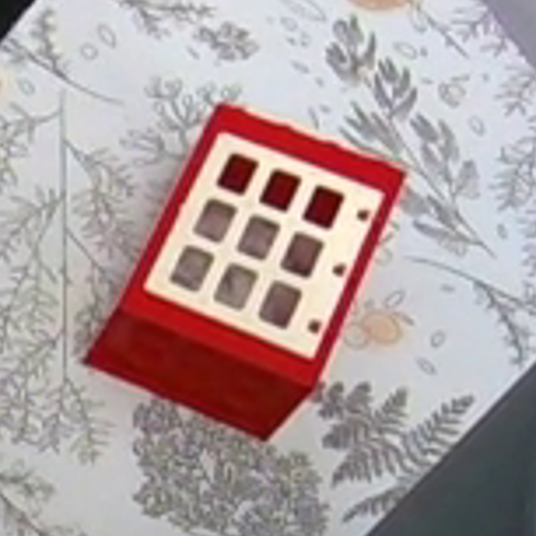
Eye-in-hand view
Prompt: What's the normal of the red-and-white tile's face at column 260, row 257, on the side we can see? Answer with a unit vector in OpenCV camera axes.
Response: (0.38, -0.59, -0.71)

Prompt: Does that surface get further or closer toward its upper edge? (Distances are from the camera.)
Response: further

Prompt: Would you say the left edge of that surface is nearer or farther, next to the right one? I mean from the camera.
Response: nearer

